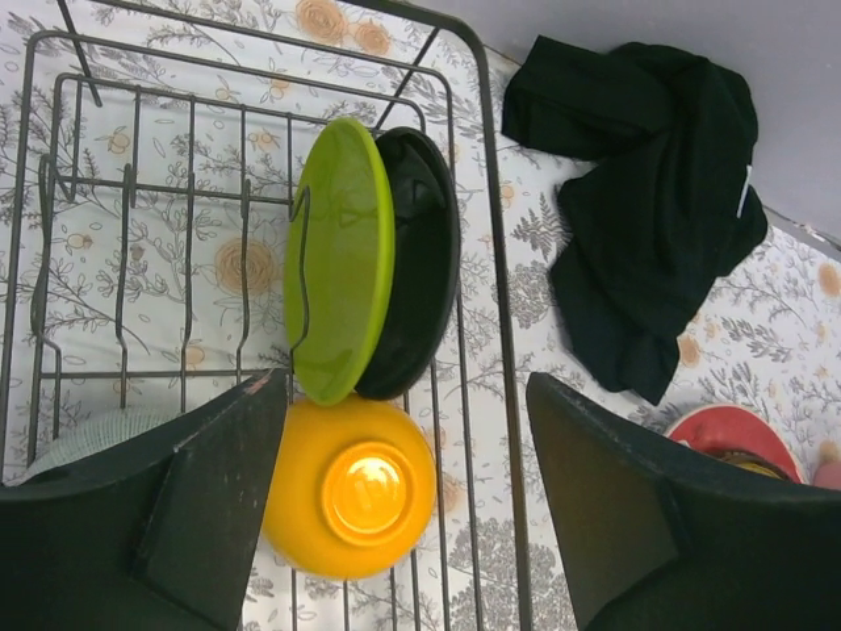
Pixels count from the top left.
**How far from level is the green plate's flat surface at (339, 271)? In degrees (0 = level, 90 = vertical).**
79 deg.

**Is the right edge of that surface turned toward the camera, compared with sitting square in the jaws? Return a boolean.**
True

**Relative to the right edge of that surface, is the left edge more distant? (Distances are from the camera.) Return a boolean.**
True

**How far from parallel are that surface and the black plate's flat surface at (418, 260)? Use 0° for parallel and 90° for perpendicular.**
6 deg.

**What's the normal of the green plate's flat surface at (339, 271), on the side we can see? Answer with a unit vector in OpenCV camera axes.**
(-0.82, -0.04, -0.56)

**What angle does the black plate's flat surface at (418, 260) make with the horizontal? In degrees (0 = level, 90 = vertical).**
73 deg.

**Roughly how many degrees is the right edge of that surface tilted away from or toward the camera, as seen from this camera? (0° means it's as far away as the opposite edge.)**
Toward by 50 deg.

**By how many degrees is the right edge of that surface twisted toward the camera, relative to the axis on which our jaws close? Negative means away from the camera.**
50

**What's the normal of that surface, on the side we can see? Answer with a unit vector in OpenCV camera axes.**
(-0.76, -0.05, -0.65)

